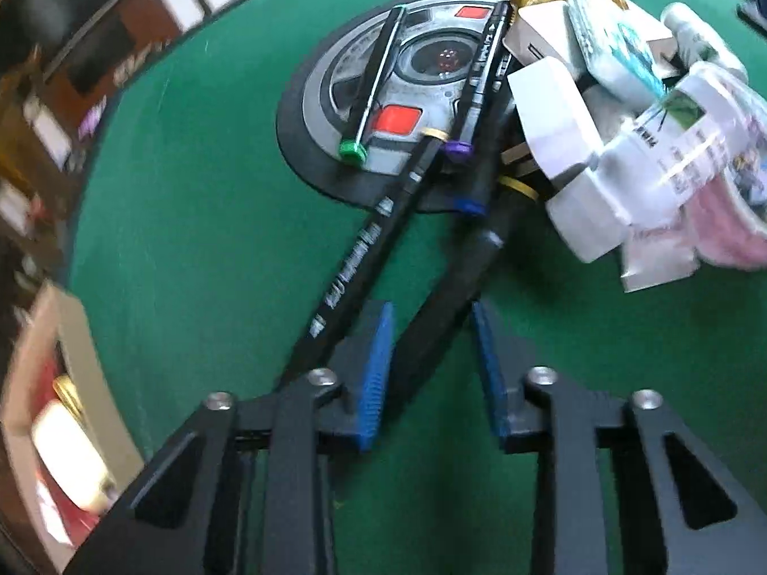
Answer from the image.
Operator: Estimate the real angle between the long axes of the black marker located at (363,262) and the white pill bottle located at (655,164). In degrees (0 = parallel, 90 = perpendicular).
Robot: 52°.
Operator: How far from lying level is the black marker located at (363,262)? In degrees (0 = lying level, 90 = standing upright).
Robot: 1°.
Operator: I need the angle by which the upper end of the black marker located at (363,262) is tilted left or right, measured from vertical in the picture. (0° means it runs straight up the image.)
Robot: 31° right.
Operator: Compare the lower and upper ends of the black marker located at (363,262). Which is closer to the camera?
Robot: Lower.
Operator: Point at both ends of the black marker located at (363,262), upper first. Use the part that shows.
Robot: (443,132) and (289,393)
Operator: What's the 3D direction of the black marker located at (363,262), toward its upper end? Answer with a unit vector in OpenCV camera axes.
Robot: [0.49, -0.86, 0.14]
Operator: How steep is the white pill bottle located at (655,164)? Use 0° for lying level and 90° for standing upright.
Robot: 35°.
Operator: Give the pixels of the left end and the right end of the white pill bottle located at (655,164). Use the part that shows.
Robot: (564,241) and (738,82)
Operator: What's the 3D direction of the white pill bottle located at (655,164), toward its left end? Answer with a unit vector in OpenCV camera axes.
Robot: [-0.56, 0.50, 0.66]
